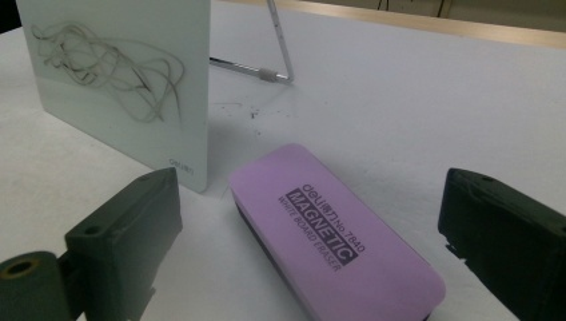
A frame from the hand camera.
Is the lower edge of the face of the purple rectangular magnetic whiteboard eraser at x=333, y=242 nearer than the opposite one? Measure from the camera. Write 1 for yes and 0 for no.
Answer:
1
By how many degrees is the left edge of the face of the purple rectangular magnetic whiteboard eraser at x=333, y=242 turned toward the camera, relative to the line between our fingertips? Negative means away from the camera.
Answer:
-6
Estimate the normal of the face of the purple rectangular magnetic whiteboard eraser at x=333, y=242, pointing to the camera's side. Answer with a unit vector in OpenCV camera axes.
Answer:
(-0.09, -0.68, -0.73)
